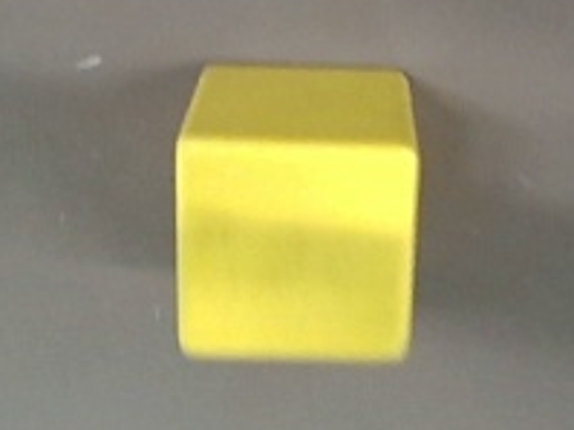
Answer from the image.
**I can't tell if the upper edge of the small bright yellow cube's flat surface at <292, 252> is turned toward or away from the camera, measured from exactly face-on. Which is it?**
toward

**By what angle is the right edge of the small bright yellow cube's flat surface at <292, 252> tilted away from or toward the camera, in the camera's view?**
toward by 5 degrees

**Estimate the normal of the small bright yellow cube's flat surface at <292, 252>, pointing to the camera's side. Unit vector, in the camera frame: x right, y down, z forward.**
x=-0.08, y=0.41, z=-0.91

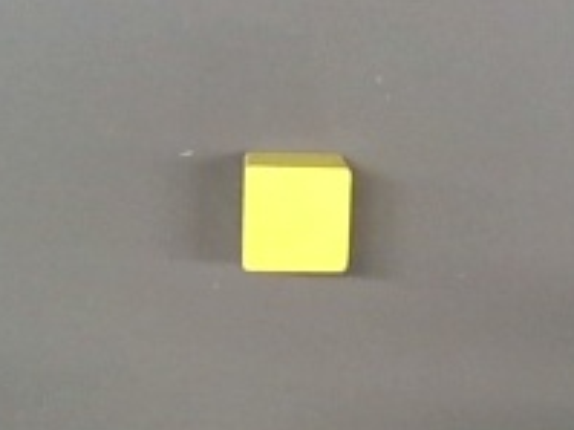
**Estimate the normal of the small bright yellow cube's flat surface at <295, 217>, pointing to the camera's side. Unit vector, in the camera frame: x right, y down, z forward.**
x=0.02, y=0.15, z=-0.99

